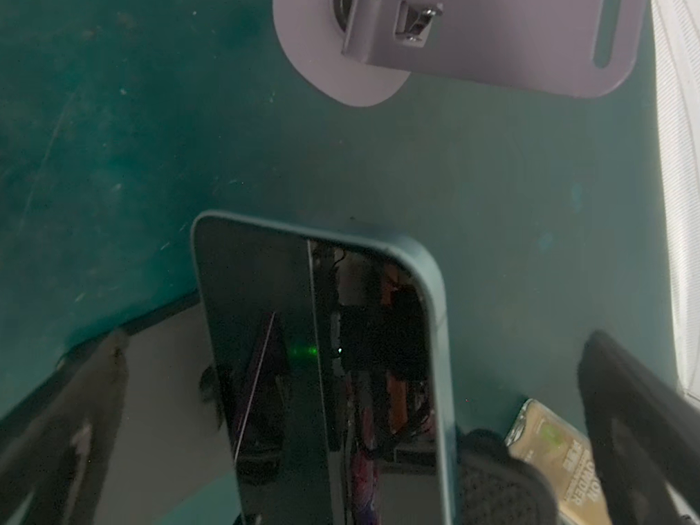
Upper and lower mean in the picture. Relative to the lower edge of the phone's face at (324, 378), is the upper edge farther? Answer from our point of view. No.
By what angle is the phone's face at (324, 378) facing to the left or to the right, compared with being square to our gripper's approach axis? 30 degrees left.
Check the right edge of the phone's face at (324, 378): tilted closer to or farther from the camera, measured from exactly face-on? Closer.
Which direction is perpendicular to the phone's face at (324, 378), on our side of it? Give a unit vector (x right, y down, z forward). (-0.49, 0.50, -0.72)
